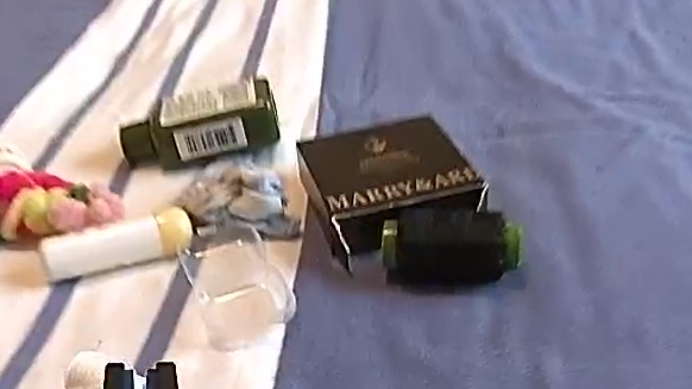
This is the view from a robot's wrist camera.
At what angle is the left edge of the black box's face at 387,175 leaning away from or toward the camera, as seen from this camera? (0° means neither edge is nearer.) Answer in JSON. {"direction": "away", "degrees": 5}
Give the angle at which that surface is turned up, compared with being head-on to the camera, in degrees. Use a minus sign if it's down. 58
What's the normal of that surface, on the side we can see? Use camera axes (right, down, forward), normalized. [-0.07, -0.84, -0.54]
